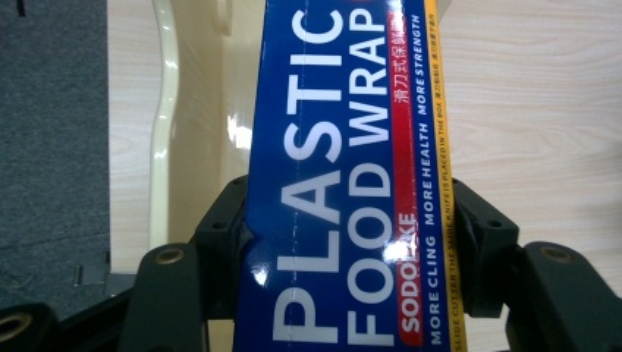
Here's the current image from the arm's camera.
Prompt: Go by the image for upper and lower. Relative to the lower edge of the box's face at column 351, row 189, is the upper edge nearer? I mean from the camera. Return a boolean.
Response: False

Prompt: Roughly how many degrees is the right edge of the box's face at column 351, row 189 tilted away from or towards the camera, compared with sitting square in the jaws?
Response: 1° towards the camera

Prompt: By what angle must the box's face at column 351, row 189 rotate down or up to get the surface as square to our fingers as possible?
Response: Turn it 33° down

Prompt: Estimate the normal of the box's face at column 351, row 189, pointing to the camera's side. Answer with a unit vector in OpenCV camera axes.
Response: [-0.01, -0.27, -0.96]

